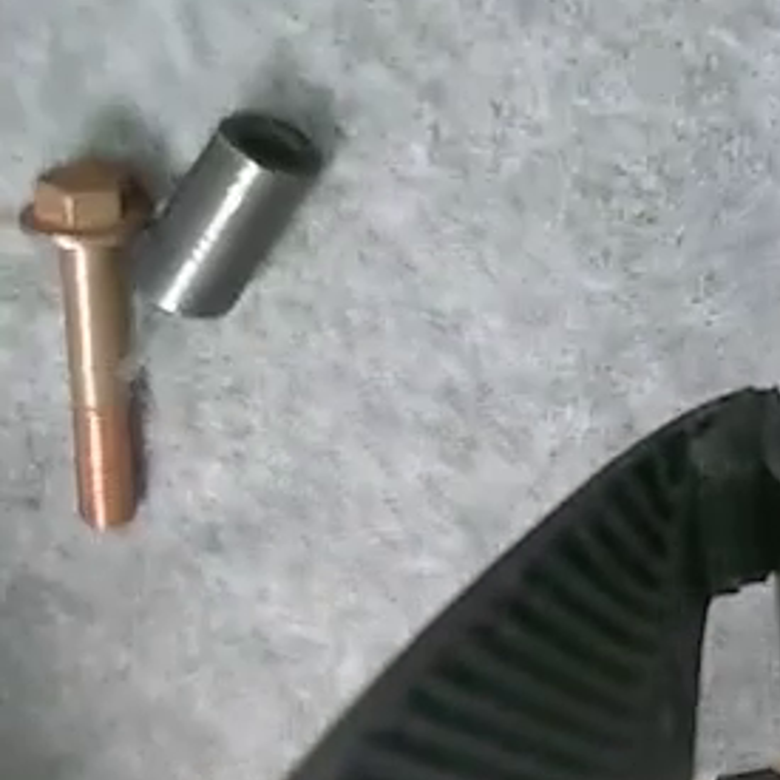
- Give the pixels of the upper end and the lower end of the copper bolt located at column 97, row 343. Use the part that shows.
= column 84, row 160 and column 111, row 528
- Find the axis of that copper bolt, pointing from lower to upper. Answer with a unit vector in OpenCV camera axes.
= [0.02, -0.81, -0.58]
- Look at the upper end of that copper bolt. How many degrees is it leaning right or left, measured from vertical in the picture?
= Left by 4 degrees.
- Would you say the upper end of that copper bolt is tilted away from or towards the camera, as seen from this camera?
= Towards.
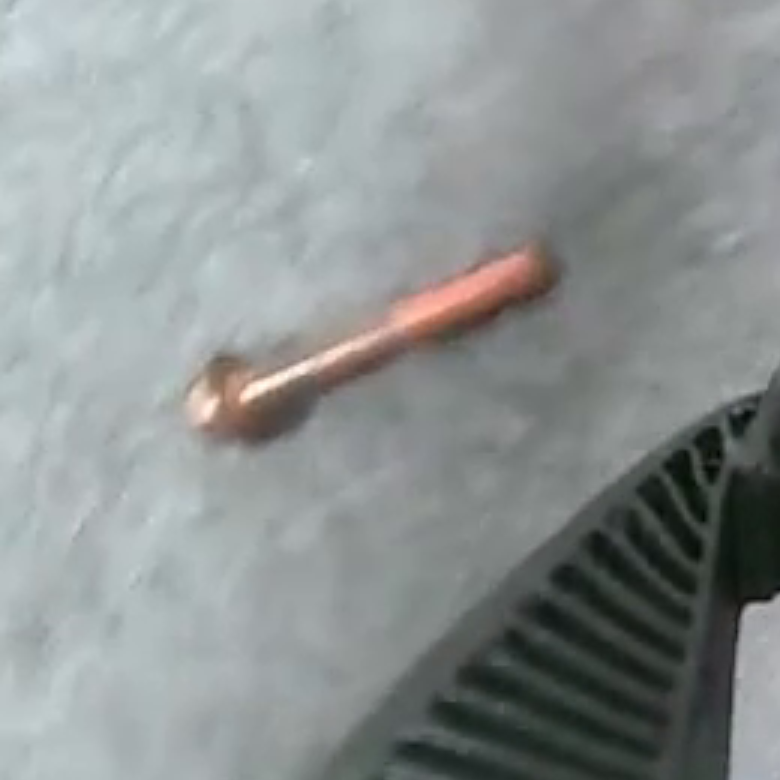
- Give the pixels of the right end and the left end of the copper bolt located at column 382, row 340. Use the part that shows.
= column 551, row 257 and column 196, row 432
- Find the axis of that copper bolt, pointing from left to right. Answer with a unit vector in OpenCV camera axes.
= [0.79, -0.41, -0.45]
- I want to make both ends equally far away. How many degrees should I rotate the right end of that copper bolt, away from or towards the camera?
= Turn it away from the camera by 27 degrees.
